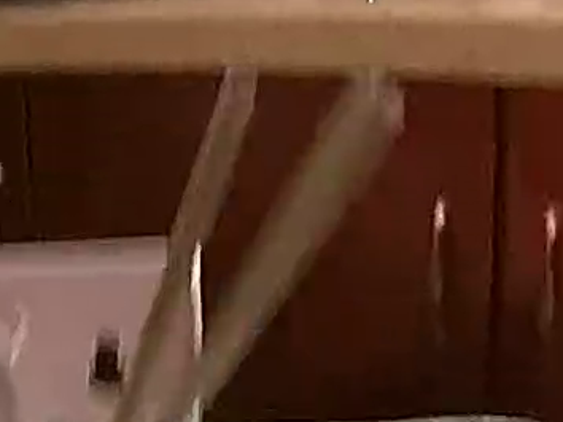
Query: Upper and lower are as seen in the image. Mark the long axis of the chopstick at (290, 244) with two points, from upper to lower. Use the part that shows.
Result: (391, 80) and (184, 407)
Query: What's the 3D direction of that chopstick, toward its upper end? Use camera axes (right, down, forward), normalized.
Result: [0.43, -0.71, -0.55]
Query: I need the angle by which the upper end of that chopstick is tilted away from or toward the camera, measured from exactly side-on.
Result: 37° toward.
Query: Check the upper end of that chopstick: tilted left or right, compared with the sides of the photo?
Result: Right.
